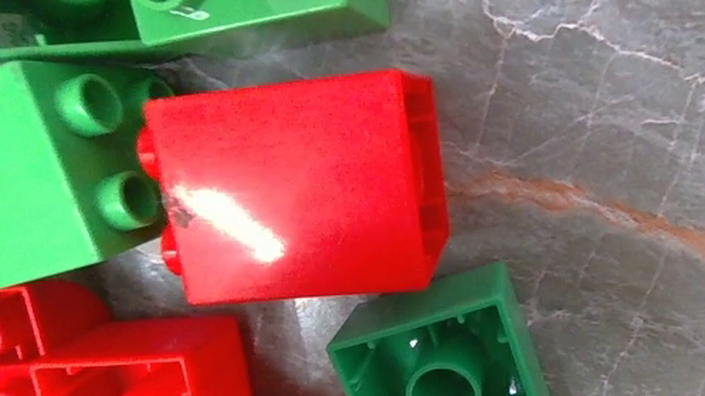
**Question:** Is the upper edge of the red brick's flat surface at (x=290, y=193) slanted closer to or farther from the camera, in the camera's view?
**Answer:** closer

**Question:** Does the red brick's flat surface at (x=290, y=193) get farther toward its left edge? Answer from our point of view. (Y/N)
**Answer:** Y

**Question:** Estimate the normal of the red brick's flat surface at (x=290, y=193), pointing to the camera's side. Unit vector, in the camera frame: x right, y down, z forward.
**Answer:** (-0.26, 0.18, -0.95)

